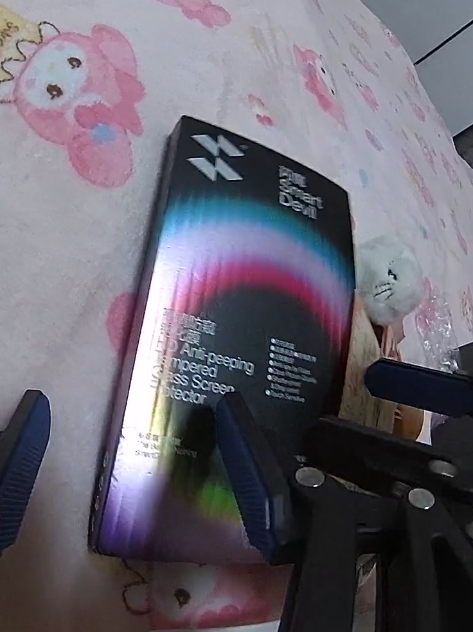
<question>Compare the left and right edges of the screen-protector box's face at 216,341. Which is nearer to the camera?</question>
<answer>left</answer>
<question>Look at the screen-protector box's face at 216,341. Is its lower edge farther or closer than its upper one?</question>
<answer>closer</answer>
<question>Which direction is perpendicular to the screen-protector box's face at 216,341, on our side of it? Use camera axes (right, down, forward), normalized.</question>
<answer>x=0.52, y=-0.25, z=-0.82</answer>
